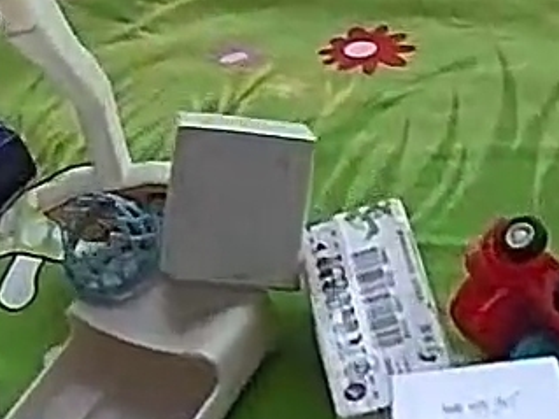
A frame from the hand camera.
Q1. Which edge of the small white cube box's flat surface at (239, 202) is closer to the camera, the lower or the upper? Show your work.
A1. Normal (right, down, forward): (0.12, 0.18, -0.98)
Result: upper

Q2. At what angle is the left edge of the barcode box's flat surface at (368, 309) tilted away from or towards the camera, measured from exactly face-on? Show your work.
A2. Normal (right, down, forward): (-0.25, -0.70, -0.67)
Result: away by 15 deg

